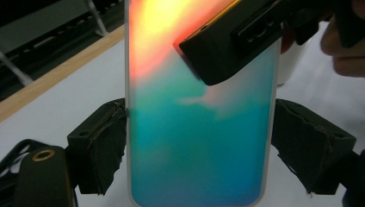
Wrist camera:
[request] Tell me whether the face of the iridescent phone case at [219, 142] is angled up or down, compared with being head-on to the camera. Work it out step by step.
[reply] Normal (right, down, forward): x=-0.01, y=0.17, z=-0.98
Result: down
